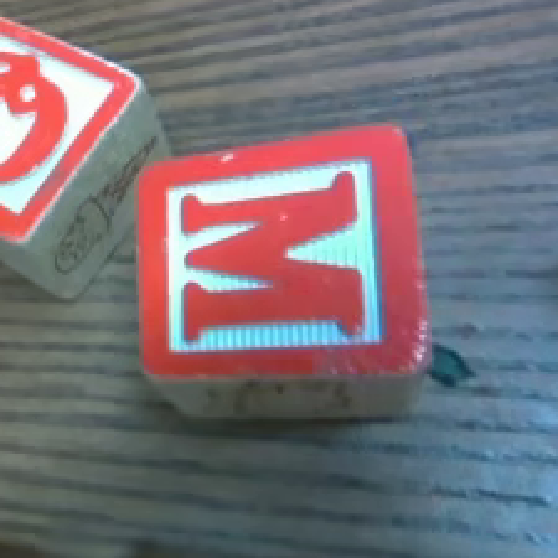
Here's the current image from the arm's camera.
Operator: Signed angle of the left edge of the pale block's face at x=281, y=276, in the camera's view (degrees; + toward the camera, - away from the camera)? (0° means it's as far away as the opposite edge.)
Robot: -5
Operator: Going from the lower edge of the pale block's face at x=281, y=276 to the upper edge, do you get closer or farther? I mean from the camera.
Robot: farther
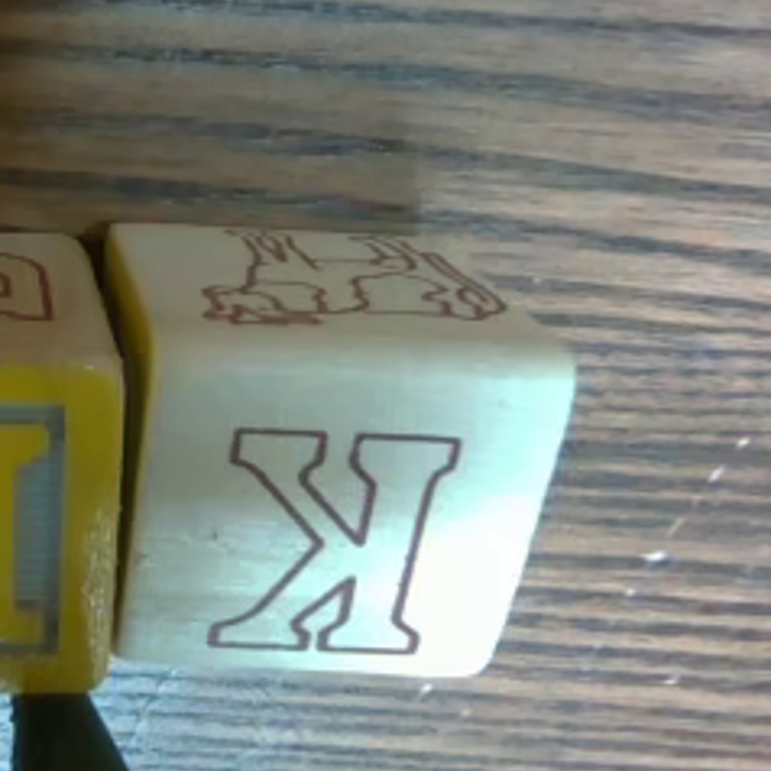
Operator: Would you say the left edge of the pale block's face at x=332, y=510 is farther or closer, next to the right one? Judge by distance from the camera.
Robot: closer
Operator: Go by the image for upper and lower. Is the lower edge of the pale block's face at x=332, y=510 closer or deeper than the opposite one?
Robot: deeper
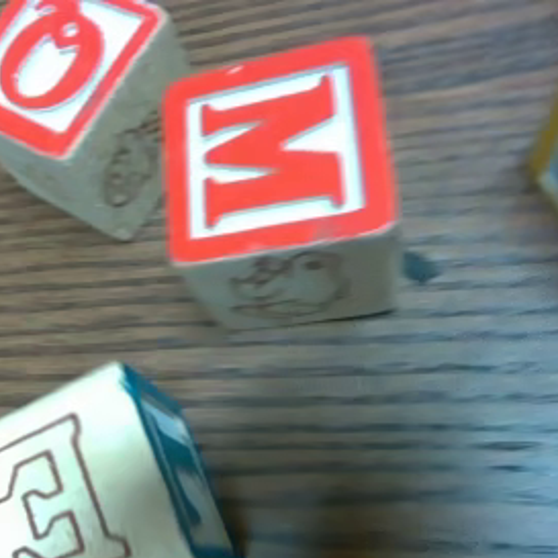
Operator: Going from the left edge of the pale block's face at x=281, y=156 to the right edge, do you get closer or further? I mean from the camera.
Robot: closer
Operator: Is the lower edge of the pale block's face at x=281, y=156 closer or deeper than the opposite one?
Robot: closer
